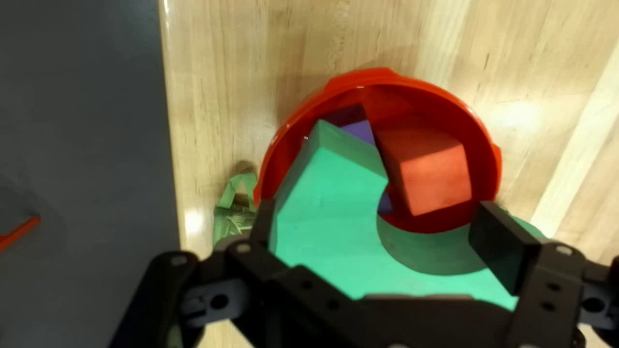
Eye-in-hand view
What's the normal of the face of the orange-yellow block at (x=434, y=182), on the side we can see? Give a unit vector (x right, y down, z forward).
(0.02, 0.37, -0.93)

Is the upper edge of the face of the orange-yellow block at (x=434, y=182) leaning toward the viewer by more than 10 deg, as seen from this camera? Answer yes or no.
yes

